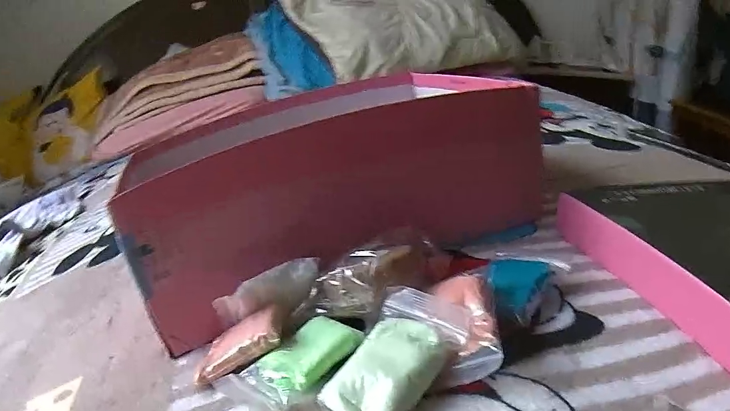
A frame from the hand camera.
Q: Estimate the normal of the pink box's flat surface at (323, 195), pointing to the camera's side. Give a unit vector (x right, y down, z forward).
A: (0.36, 0.23, -0.90)
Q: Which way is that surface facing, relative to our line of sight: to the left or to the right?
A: To the right.
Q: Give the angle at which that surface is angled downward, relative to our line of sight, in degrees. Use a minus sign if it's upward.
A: 12
